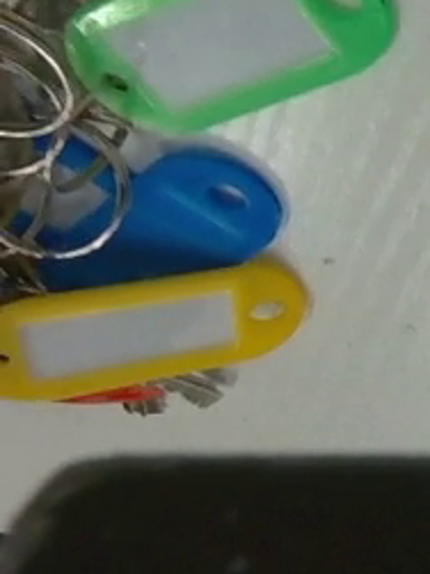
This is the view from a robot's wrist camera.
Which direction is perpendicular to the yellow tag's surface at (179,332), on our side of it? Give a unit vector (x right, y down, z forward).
(0.07, 0.67, -0.74)
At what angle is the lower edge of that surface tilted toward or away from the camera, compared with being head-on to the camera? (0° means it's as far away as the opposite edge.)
Away from the camera by 45°
